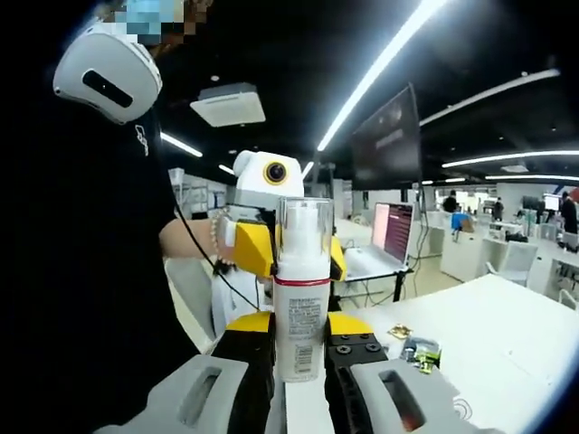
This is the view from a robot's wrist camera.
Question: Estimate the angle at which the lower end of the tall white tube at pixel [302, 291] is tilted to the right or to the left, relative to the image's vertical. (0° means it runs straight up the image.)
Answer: 1° left.

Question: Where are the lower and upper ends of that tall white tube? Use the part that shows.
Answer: [300, 382] and [303, 198]

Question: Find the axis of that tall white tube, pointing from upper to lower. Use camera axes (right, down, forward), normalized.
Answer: x=-0.01, y=1.00, z=0.01

